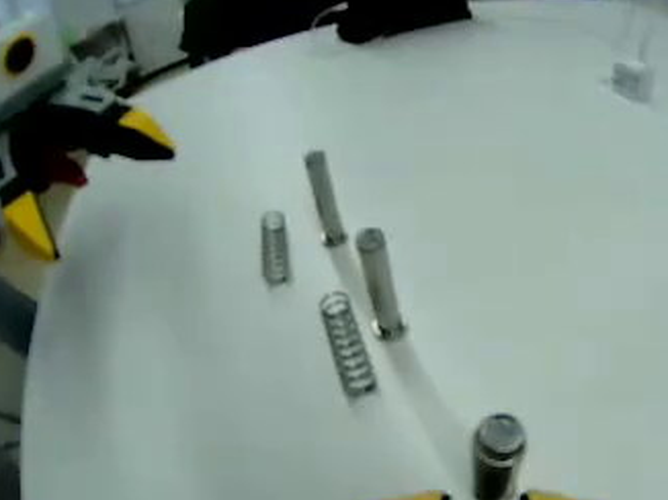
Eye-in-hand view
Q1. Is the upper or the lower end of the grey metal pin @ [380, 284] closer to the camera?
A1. upper

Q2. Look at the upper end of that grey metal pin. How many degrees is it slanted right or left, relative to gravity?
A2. 0°

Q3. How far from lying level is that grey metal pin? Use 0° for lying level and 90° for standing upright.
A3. 90°

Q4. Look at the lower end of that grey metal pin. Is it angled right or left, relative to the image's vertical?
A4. right

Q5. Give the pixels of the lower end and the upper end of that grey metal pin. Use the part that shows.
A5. [393, 339] and [368, 228]

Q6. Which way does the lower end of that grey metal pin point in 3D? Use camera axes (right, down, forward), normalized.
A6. [0.22, 0.73, 0.65]

